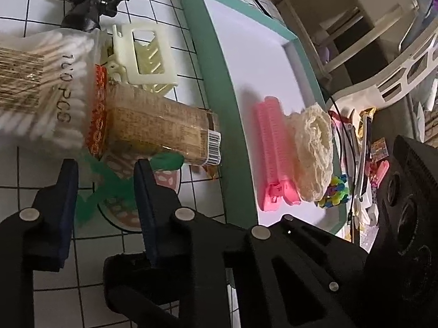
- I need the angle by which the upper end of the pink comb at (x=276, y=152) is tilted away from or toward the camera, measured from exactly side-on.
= 17 deg away.
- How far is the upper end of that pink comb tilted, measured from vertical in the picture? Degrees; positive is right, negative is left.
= -7
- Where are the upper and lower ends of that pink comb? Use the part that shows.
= (x=266, y=96) and (x=281, y=209)
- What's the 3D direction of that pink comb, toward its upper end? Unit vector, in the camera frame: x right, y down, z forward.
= (-0.06, -0.96, 0.28)
